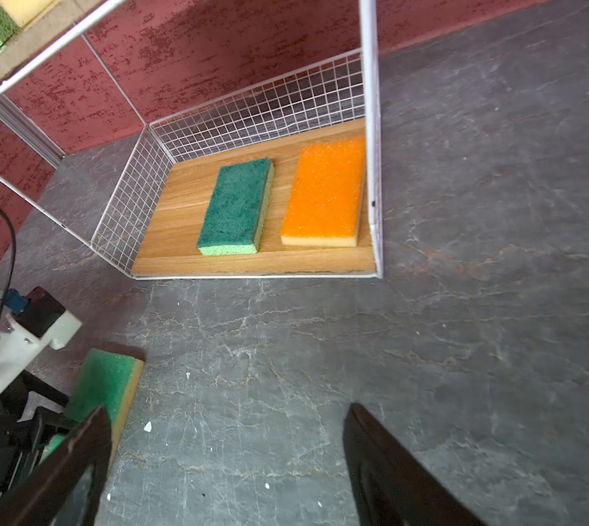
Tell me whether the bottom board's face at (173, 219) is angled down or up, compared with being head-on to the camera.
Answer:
up
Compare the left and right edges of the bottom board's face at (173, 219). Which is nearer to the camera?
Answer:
the right edge
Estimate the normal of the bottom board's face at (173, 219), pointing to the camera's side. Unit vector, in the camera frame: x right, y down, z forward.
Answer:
x=-0.24, y=-0.50, z=-0.83
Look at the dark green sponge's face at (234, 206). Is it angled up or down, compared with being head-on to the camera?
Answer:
up
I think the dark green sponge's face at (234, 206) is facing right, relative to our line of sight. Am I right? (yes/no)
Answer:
no
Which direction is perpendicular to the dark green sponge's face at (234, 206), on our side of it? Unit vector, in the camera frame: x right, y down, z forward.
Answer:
x=-0.26, y=-0.50, z=-0.82
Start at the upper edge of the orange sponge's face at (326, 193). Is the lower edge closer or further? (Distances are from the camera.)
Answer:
closer
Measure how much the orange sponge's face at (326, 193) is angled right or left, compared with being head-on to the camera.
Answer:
left by 15 deg
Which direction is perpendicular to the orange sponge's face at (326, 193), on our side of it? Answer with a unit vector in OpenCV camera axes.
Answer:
x=-0.26, y=-0.48, z=-0.84
